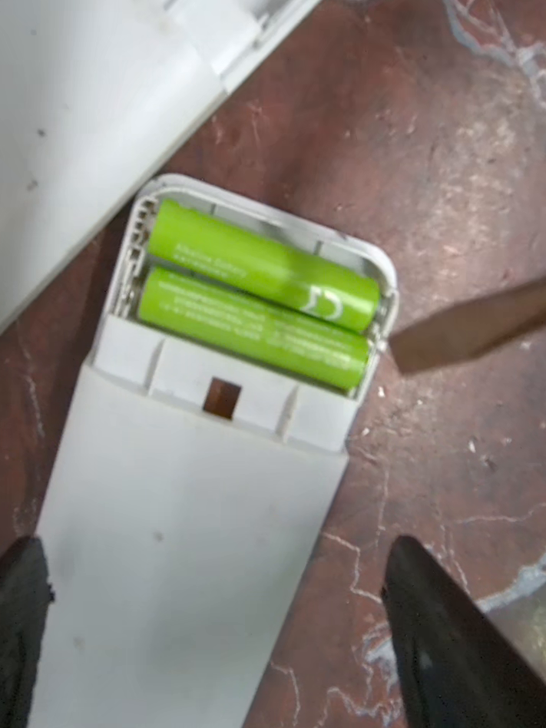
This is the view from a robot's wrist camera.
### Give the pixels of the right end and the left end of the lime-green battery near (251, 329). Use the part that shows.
(365, 369) and (142, 291)

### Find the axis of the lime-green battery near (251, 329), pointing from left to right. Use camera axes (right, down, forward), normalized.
(0.93, 0.29, 0.21)

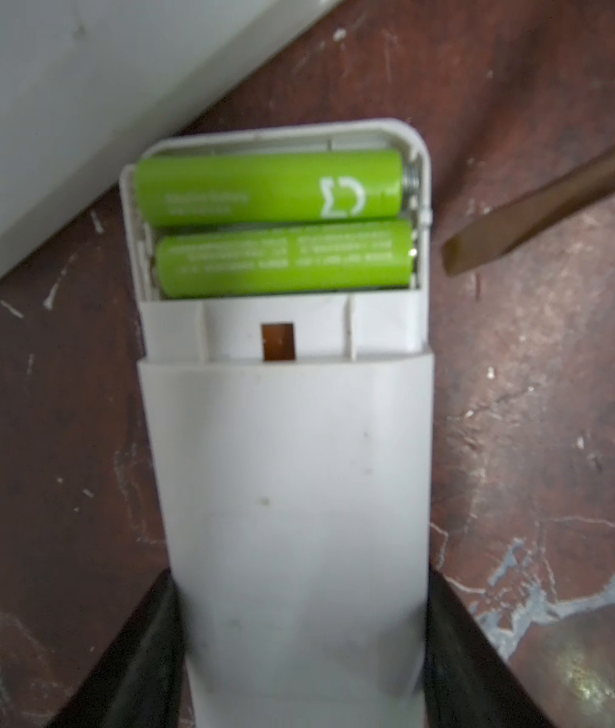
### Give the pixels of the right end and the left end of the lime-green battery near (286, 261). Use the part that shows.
(414, 253) and (155, 269)

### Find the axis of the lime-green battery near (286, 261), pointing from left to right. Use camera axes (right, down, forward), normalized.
(1.00, -0.04, -0.06)

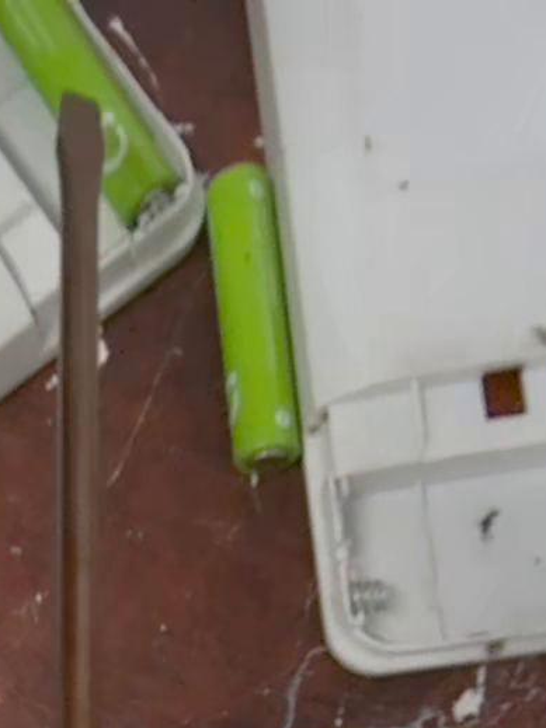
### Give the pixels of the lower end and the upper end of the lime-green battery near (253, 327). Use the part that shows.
(268, 471) and (235, 165)

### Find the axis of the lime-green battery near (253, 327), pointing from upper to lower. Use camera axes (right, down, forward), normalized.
(0.15, 0.88, -0.45)

